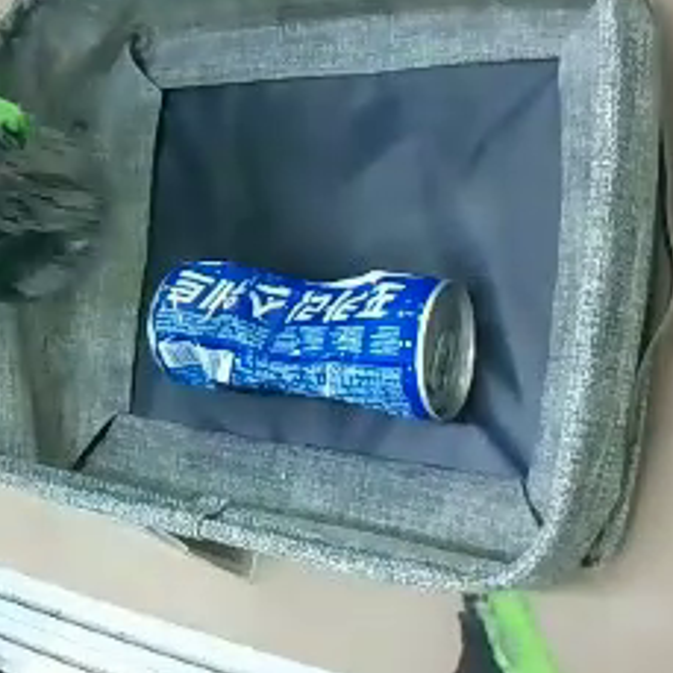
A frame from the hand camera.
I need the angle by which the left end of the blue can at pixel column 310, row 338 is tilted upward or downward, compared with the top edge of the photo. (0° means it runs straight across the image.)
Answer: up by 7 deg
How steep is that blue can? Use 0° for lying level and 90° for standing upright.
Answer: 0 deg
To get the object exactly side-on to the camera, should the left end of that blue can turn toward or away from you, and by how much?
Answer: turn it toward me by 32 deg
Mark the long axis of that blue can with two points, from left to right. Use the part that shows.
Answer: column 147, row 319 and column 474, row 358
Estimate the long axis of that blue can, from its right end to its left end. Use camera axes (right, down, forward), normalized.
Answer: (-0.86, -0.10, 0.50)
